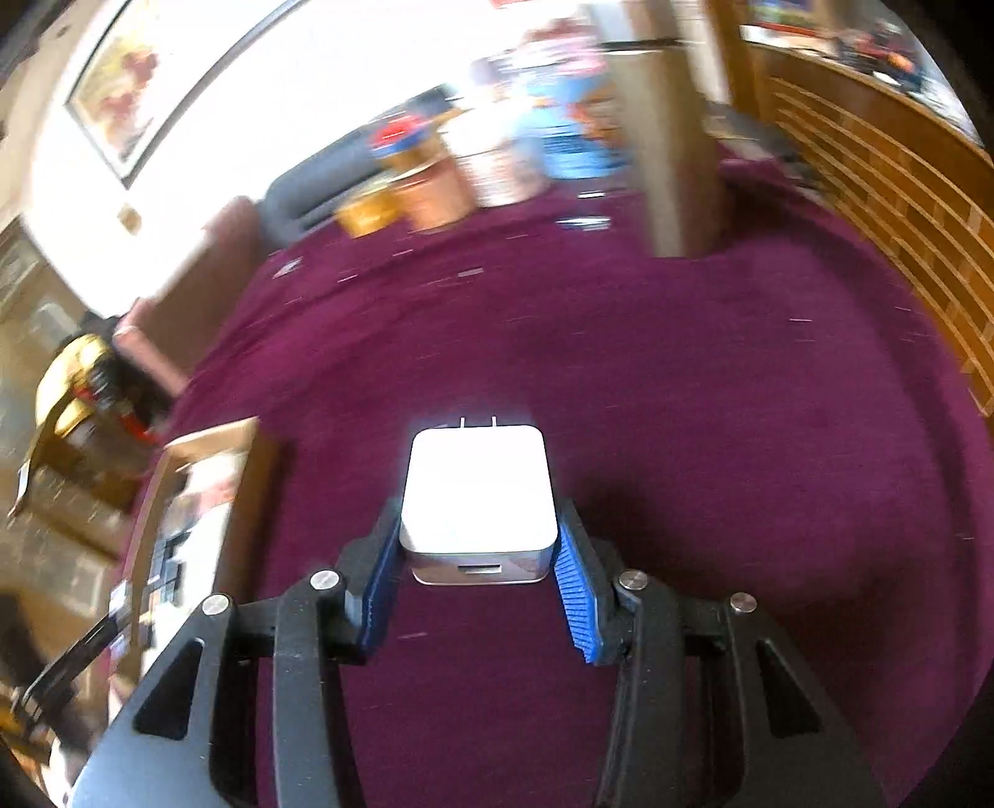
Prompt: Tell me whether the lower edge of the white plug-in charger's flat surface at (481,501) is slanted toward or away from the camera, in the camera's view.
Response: toward

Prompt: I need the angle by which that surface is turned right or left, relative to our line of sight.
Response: left by 4 degrees

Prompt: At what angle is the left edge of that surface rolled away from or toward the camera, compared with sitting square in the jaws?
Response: away by 4 degrees

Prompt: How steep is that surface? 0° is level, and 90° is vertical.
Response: 19 degrees

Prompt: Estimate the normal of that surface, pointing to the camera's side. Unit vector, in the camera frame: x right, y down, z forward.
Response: (-0.03, -0.60, -0.80)

